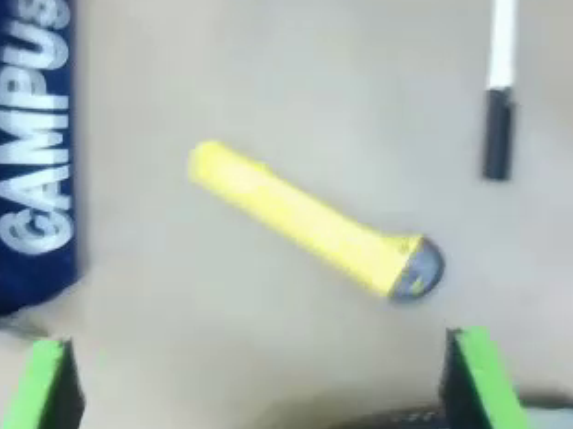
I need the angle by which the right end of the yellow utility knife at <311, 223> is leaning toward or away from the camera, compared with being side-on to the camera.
toward the camera by 6°
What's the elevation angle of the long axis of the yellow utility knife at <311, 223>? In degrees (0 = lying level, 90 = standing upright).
3°
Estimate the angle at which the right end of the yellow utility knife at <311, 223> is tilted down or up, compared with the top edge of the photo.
down by 30°
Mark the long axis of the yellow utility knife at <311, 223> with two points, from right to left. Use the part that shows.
<432, 293> and <189, 153>
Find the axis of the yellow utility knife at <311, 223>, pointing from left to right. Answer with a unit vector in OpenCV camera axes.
[0.86, 0.50, -0.13]
